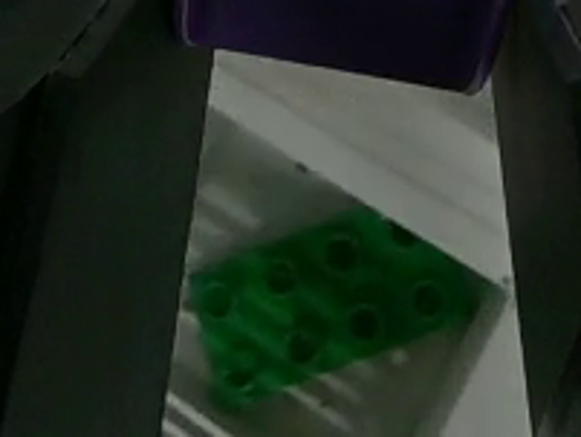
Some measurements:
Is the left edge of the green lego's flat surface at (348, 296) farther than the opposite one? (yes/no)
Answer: yes
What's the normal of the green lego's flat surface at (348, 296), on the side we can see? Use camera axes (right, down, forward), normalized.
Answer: x=-0.30, y=0.10, z=-0.95
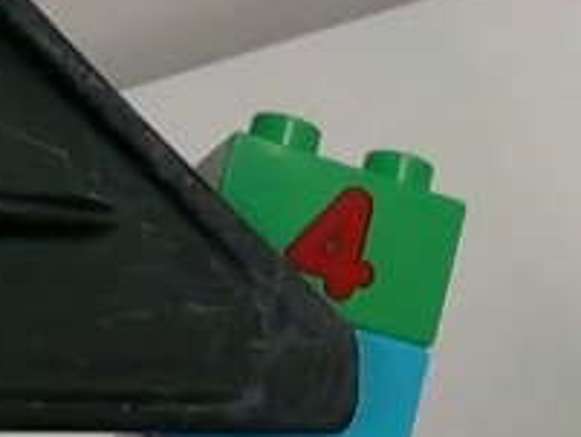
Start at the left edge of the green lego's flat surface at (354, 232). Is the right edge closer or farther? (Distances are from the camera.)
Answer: farther
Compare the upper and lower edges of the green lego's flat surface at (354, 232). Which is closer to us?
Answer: the lower edge
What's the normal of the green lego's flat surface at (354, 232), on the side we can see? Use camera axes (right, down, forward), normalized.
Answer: x=0.26, y=-0.19, z=-0.95
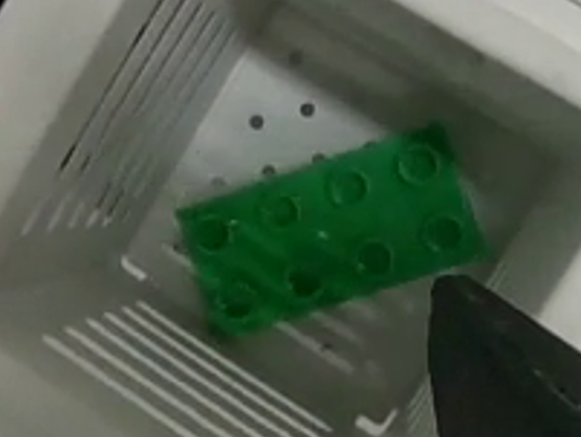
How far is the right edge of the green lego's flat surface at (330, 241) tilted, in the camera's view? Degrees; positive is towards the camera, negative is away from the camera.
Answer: 7
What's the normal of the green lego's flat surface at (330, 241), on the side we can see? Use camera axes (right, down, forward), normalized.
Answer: x=-0.16, y=0.02, z=-0.99
